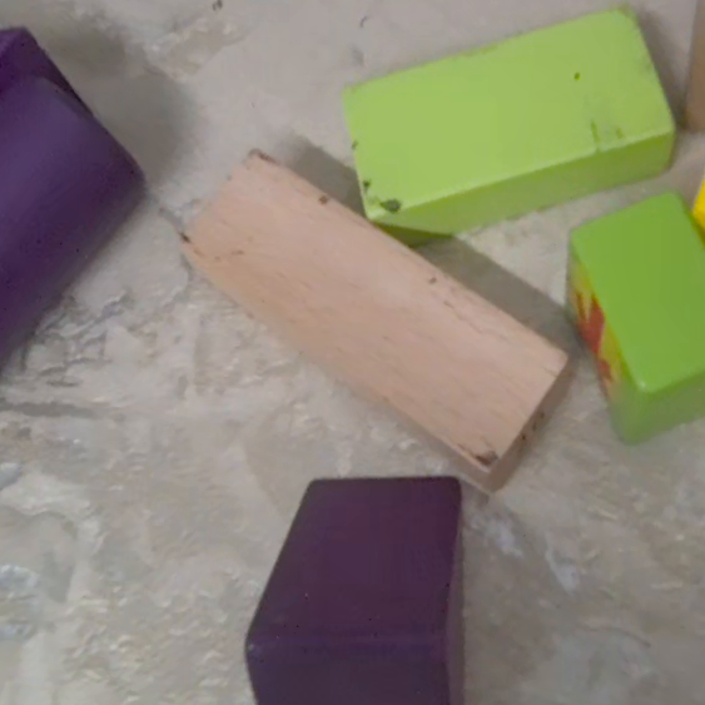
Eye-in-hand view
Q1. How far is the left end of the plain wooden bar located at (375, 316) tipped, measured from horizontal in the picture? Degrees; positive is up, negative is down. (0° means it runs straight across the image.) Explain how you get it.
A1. Ends: left (207, 198); right (537, 430)
Result: 35

